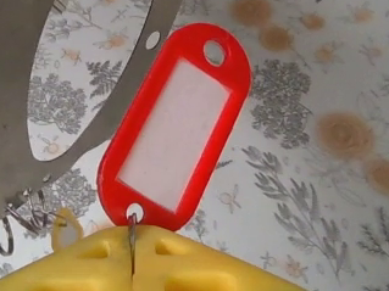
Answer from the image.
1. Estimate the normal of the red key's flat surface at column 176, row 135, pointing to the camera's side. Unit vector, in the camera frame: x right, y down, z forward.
(0.35, -0.04, -0.94)
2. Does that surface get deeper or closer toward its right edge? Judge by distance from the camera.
Deeper.
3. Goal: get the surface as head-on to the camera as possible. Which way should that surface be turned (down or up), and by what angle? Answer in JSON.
{"turn": "down", "degrees": 3}
